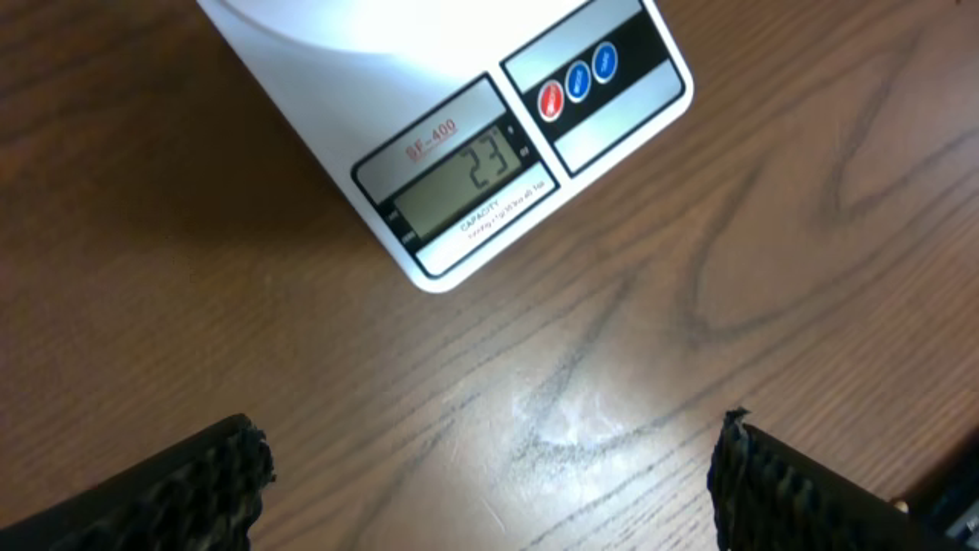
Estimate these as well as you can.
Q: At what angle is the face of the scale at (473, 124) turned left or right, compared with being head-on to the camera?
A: 11 deg right
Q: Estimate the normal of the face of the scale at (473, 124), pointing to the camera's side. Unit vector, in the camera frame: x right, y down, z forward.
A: x=0.22, y=0.13, z=-0.97
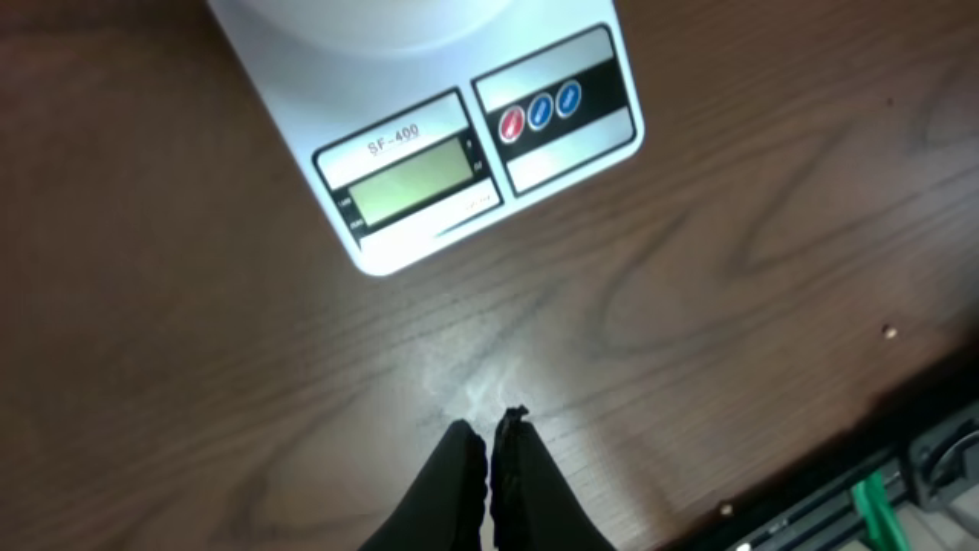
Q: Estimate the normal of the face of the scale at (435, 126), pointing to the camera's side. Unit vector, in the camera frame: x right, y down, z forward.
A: x=0.27, y=0.32, z=-0.91
